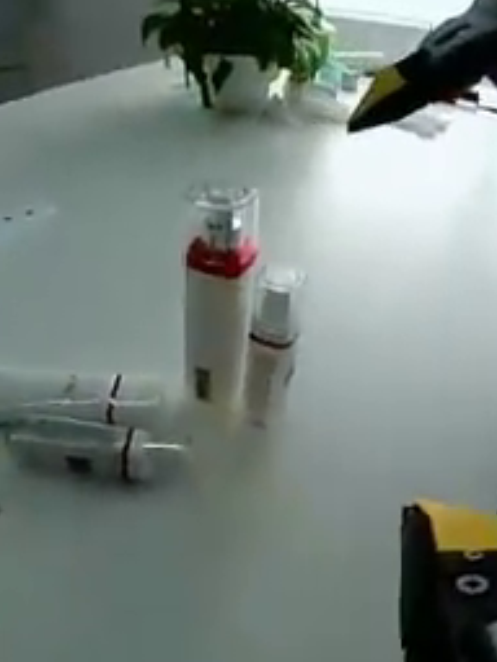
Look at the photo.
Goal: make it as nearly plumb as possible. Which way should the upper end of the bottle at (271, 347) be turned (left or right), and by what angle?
0°.

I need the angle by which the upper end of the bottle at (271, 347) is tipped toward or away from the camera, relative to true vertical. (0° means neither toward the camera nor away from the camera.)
2° away.

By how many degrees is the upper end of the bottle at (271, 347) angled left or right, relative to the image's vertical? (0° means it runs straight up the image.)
8° right.

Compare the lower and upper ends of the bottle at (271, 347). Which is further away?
Lower.

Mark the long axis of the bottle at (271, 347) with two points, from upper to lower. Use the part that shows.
(281, 268) and (259, 425)

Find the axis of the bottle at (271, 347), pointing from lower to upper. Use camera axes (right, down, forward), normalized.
x=0.08, y=-0.81, z=-0.57

